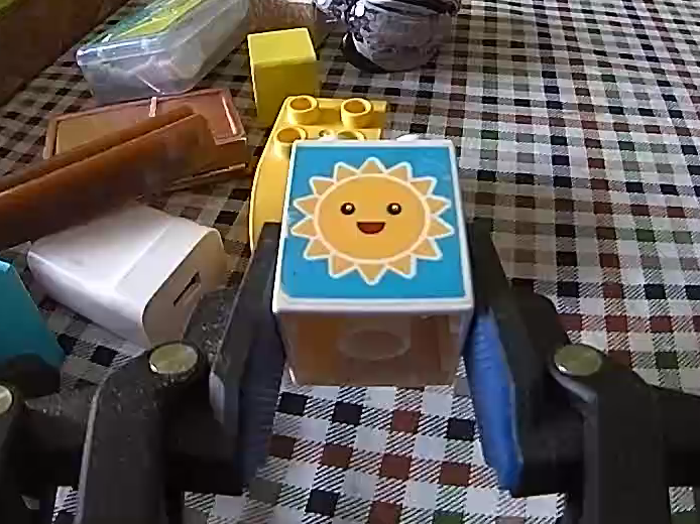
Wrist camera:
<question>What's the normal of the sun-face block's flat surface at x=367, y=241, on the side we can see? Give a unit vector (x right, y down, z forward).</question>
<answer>[-0.05, -0.55, -0.83]</answer>
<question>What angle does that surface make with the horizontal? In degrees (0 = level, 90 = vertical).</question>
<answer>8 degrees.</answer>
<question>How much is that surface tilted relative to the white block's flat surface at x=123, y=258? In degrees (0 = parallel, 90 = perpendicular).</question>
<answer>8 degrees.</answer>
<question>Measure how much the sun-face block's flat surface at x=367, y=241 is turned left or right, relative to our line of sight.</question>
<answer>Left by 2 degrees.</answer>
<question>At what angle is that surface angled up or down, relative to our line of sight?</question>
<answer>Up by 36 degrees.</answer>
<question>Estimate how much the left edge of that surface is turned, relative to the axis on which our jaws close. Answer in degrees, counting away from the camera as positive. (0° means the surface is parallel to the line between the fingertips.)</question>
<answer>2</answer>
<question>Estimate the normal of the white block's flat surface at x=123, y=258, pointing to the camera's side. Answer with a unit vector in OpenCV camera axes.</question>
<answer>[-0.07, -0.67, -0.74]</answer>
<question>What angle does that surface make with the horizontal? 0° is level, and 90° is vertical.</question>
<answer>2 degrees.</answer>
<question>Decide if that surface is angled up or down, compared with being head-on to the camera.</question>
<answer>Up.</answer>
